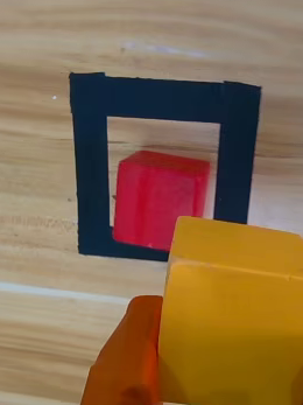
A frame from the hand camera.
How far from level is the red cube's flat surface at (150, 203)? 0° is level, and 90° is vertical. 3°
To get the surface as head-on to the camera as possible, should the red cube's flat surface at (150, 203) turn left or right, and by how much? Turn it right by 19°
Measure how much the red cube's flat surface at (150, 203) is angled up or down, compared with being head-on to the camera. Down by 15°
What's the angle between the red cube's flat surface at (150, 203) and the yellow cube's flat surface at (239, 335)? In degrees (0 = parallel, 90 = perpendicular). 11°
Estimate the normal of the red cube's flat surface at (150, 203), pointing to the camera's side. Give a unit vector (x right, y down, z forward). x=-0.32, y=0.25, z=-0.92
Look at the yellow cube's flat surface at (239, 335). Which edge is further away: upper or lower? The lower edge
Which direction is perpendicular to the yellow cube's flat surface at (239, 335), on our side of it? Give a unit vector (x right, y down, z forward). x=-0.14, y=0.20, z=-0.97
